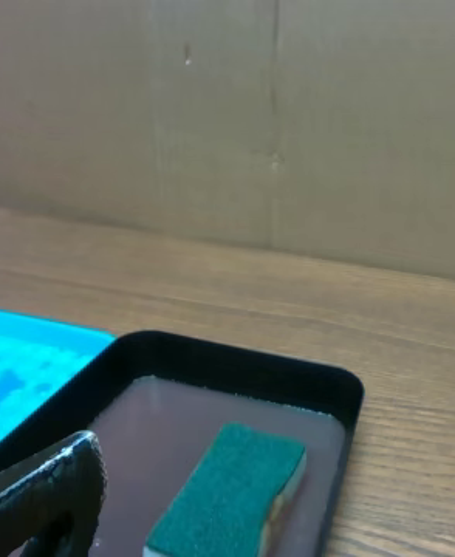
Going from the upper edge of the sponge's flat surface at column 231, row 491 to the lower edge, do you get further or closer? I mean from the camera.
closer
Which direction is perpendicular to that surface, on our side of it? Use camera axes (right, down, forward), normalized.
x=0.01, y=-0.90, z=-0.44
